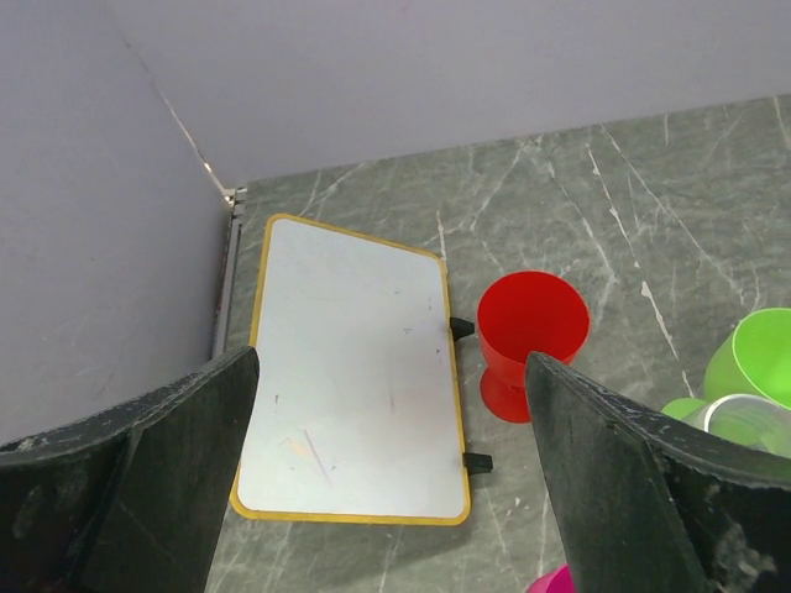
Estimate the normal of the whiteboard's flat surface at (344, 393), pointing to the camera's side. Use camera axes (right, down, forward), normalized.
(0.42, -0.50, -0.75)
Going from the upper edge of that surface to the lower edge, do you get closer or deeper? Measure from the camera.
closer
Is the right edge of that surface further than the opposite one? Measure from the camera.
yes
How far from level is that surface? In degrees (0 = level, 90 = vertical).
33°
